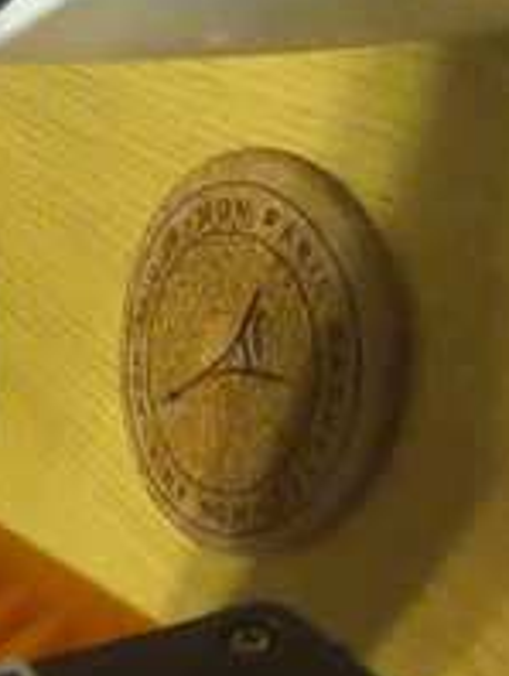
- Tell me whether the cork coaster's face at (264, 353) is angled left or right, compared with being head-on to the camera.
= left
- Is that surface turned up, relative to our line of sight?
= no
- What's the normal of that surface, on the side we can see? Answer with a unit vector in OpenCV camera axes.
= [-0.77, 0.13, -0.62]
